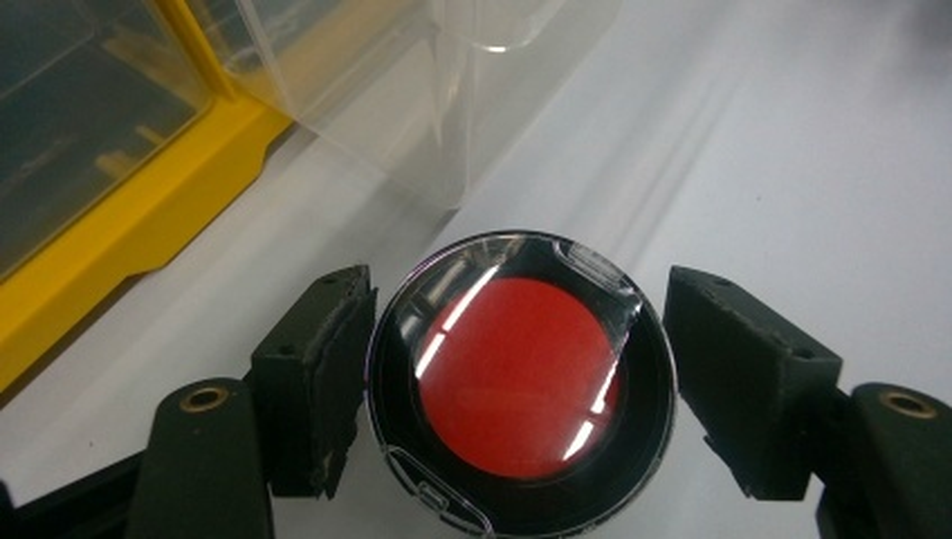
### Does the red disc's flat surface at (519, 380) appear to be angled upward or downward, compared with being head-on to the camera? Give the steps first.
Normal (right, down, forward): (0.01, -0.40, -0.92)
Result: Up

